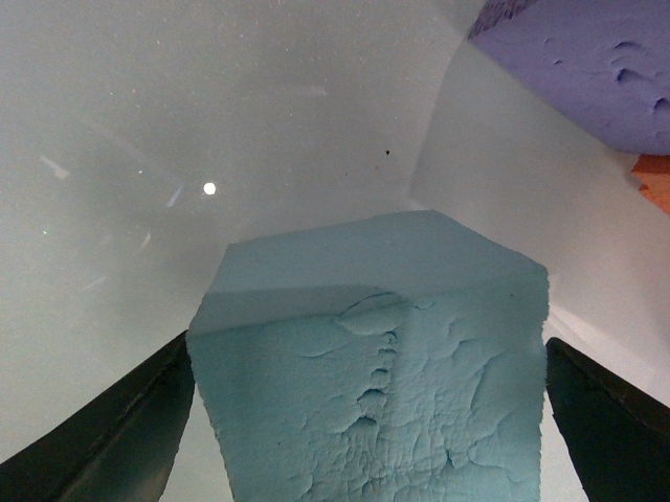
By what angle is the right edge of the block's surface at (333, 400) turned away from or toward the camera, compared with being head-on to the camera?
2 degrees away
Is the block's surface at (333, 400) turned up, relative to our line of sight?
no
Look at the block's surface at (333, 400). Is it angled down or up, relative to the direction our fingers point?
up
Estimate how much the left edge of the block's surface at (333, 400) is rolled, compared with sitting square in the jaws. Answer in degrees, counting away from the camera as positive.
-2
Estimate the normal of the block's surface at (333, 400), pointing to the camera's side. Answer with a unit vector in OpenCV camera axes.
(0.03, 0.21, -0.98)
